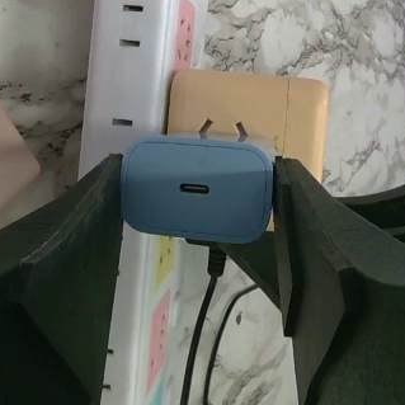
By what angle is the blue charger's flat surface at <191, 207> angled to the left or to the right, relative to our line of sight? 8° left
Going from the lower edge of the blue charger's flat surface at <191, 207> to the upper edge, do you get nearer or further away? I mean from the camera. Nearer
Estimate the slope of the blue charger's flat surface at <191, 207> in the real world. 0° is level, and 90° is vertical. 58°
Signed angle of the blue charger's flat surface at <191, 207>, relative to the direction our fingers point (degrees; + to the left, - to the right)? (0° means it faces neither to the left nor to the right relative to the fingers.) 5
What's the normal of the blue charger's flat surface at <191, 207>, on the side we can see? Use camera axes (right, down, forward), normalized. x=-0.11, y=0.29, z=-0.95
